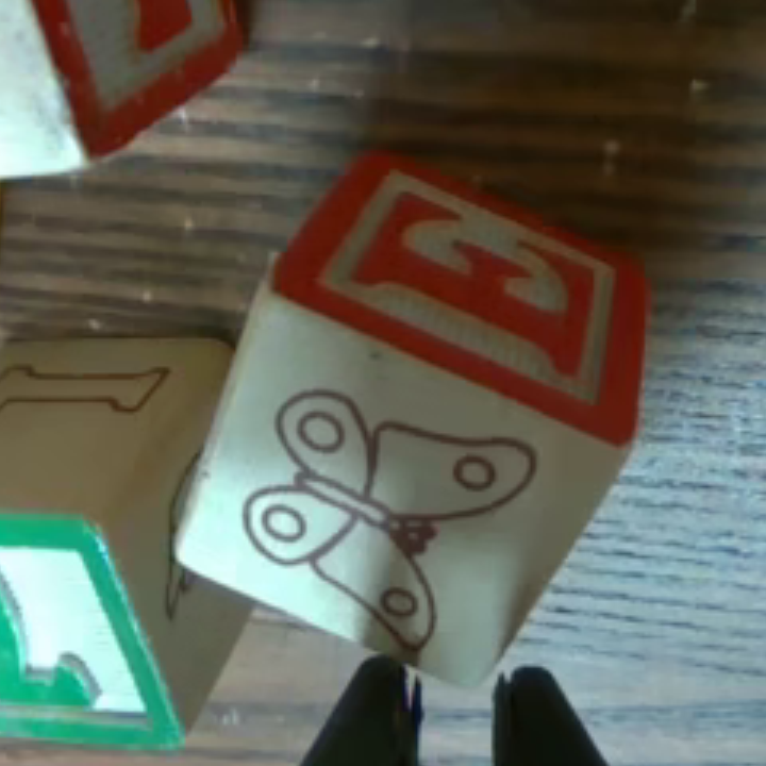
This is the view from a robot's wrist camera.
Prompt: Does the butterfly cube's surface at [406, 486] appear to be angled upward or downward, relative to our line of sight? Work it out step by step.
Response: Normal (right, down, forward): (-0.19, 0.43, -0.88)
Result: Down

